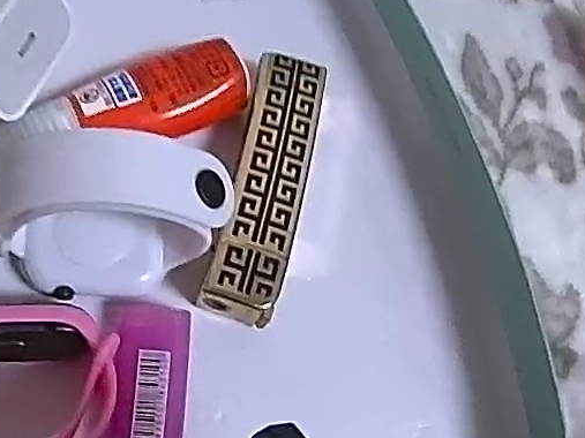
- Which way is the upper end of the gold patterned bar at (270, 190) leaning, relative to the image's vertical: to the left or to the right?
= to the right
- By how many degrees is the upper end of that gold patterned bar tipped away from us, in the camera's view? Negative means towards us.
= 28
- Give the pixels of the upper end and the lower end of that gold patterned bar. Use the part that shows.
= (297, 57) and (235, 322)
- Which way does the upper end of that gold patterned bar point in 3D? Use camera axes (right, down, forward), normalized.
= (0.21, -0.88, 0.43)
